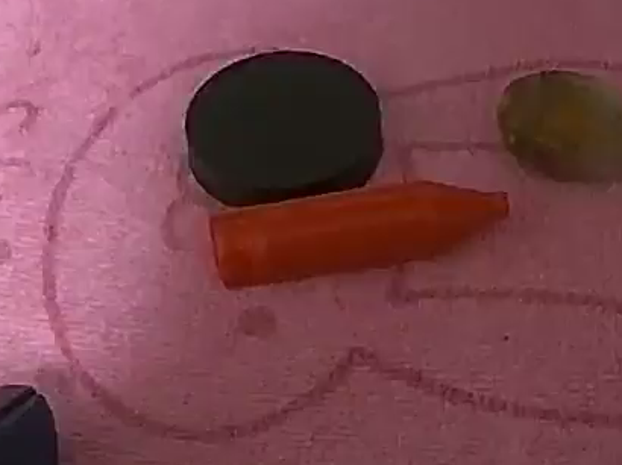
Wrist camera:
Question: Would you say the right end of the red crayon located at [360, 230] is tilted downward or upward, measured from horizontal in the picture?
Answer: upward

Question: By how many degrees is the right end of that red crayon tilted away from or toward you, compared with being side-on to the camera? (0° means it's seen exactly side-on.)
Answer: away from me by 8°

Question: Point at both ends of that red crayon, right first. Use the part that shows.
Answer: [509, 204] and [210, 256]

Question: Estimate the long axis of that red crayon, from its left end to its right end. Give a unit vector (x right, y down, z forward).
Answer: x=0.98, y=-0.17, z=0.09

